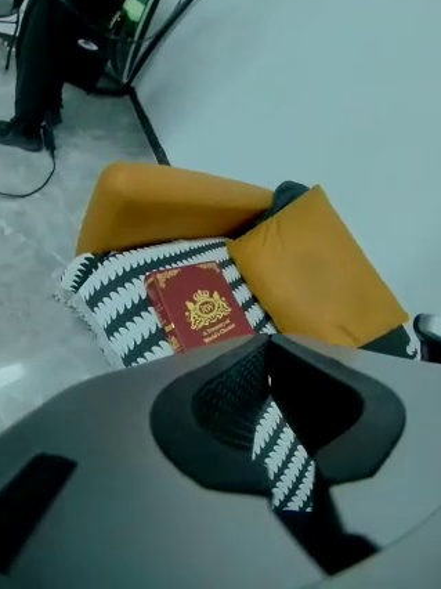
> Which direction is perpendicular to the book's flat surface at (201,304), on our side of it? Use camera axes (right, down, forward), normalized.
x=0.47, y=-0.29, z=-0.83
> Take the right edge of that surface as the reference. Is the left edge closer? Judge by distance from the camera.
Yes.
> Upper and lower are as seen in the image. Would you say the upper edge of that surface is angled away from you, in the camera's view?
Yes.
